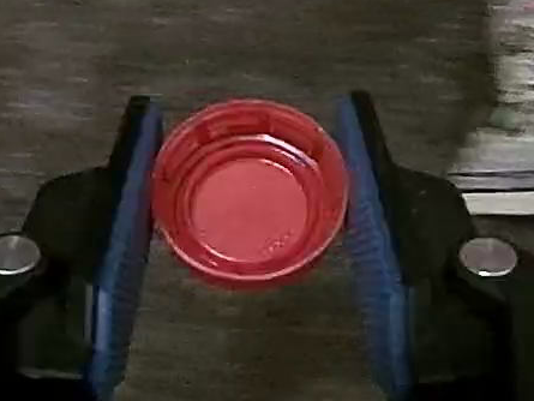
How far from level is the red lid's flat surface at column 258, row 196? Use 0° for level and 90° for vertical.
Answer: 20°
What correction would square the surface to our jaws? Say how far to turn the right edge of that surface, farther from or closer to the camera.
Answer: turn it 2° closer to the camera
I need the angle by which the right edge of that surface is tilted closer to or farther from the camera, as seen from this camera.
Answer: 4° farther
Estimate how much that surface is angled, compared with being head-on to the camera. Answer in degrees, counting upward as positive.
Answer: 14
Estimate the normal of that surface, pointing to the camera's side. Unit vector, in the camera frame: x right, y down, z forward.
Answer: x=0.08, y=-0.23, z=-0.97
